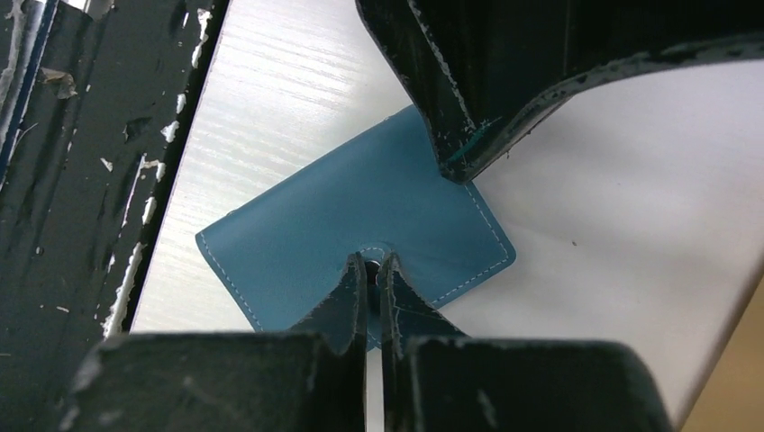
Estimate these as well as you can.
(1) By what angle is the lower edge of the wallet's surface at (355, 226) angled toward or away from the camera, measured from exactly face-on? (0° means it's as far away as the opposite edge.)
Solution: Away by 2 degrees
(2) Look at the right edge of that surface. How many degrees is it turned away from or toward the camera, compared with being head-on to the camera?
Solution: Away by 1 degree
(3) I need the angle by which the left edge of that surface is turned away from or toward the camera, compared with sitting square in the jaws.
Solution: Toward by 4 degrees
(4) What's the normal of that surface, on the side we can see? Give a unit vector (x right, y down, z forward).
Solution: [0.08, 0.01, -1.00]
